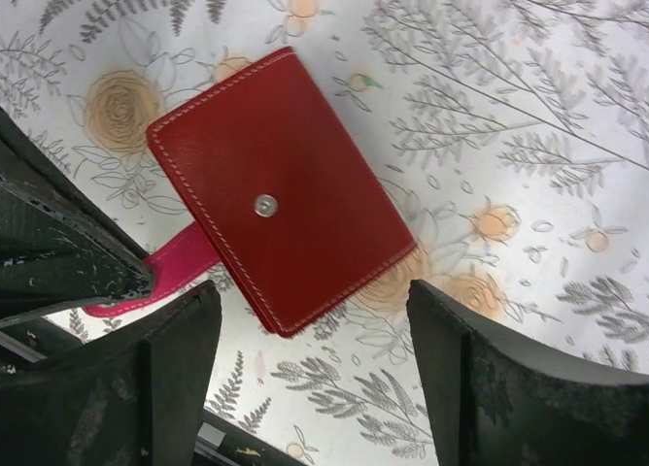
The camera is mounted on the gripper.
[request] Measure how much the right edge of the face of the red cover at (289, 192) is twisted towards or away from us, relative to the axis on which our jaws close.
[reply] 11° away
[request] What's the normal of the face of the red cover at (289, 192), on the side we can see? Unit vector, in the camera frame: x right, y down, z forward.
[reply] [0.21, -0.03, -0.98]
